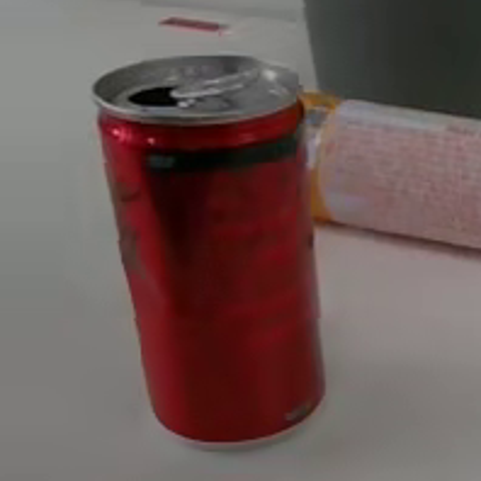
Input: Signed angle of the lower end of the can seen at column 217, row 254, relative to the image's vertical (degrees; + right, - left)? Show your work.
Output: Ends: lower column 241, row 445; upper column 194, row 56
Result: 7
